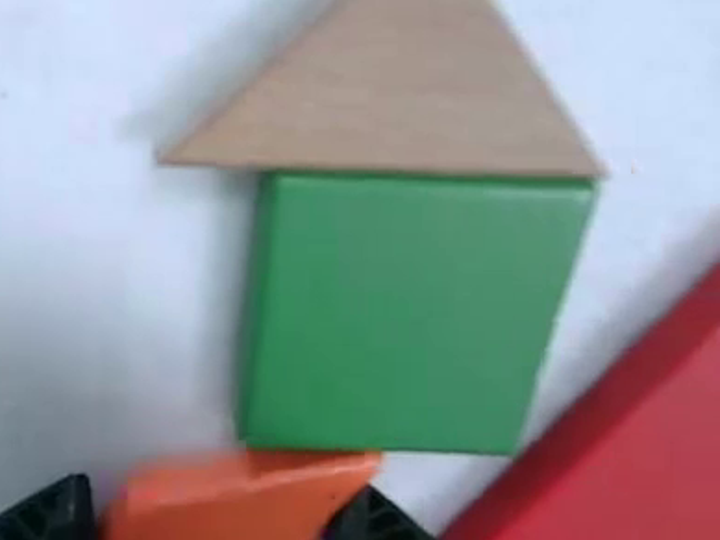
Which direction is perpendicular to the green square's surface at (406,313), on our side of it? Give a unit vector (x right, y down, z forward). x=0.14, y=0.40, z=-0.91
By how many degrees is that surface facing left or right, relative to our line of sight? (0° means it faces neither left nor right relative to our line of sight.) Right by 12 deg
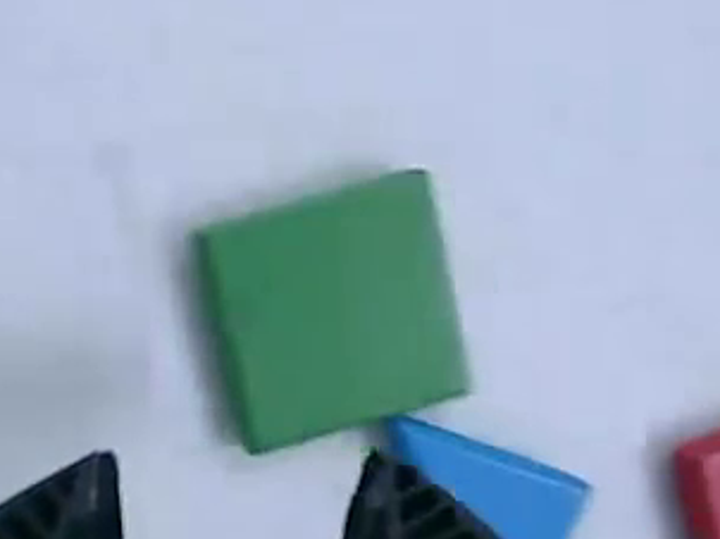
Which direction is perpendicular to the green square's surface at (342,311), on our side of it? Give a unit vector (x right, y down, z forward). x=0.26, y=0.04, z=-0.97
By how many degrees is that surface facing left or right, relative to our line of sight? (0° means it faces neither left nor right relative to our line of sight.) Right by 14 deg
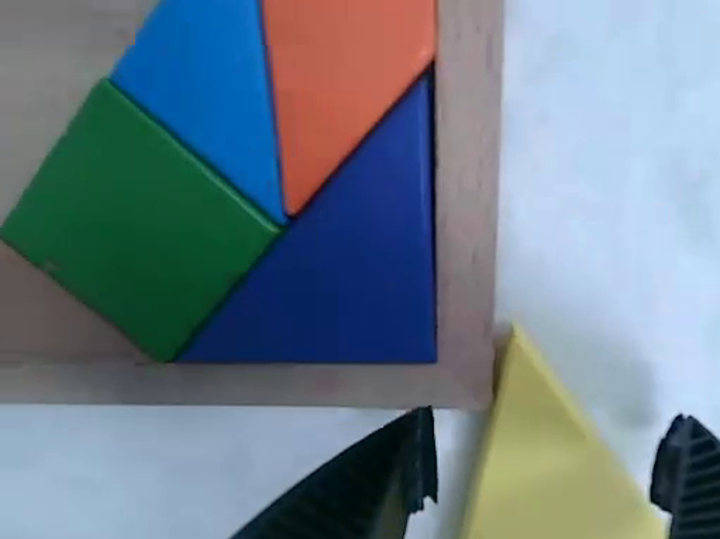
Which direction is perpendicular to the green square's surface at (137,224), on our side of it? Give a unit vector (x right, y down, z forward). x=-0.23, y=0.27, z=-0.93
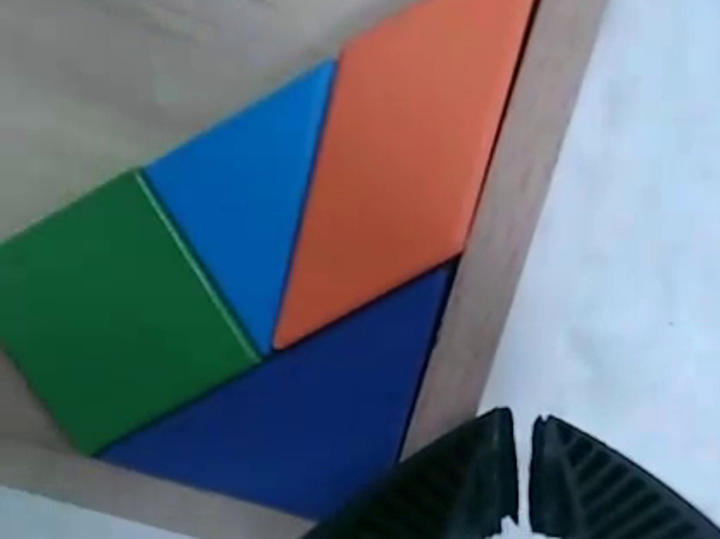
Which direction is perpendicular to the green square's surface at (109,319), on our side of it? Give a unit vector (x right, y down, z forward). x=-0.29, y=0.15, z=-0.95
